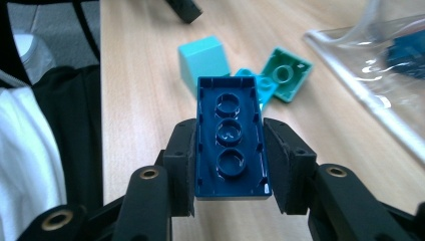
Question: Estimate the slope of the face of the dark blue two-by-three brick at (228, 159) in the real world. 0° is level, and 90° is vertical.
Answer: 6 degrees.

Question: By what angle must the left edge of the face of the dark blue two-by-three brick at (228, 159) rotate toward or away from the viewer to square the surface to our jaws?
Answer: Turn it 2 degrees toward the viewer.

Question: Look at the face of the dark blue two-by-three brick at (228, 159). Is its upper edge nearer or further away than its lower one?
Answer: Further away.

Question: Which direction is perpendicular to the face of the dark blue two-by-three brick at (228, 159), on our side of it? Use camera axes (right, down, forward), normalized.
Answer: (-0.02, -0.49, -0.87)

